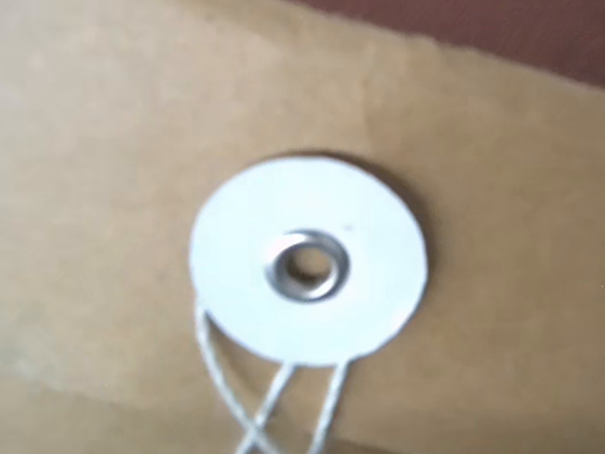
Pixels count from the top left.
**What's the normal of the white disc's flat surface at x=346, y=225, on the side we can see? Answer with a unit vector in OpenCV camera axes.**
(-0.12, 0.49, -0.86)

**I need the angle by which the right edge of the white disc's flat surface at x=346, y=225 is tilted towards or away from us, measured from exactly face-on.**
towards us by 4°

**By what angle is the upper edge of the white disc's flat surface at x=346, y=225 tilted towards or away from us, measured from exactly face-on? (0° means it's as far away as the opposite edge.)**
towards us by 29°

